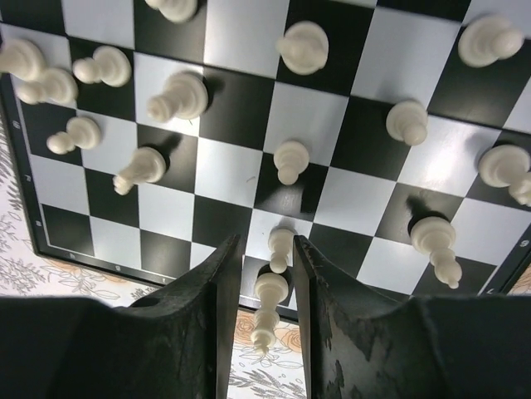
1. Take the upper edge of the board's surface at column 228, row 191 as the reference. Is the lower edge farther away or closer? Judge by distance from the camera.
farther away
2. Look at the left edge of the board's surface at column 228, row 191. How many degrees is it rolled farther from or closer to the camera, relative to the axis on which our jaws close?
10 deg farther
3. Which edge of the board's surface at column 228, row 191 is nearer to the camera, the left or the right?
right
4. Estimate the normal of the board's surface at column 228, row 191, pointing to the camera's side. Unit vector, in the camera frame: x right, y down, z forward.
x=-0.17, y=0.47, z=-0.86
